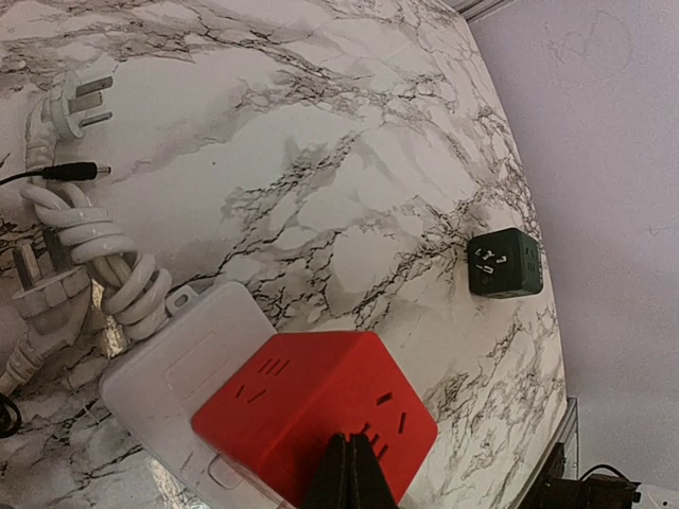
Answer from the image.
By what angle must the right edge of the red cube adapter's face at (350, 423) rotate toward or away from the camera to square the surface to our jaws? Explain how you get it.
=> Normal (right, down, forward): [0.63, -0.21, -0.75]
Line between the fingertips: [1.00, -0.02, -0.03]
Result: turn it 41 degrees toward the camera
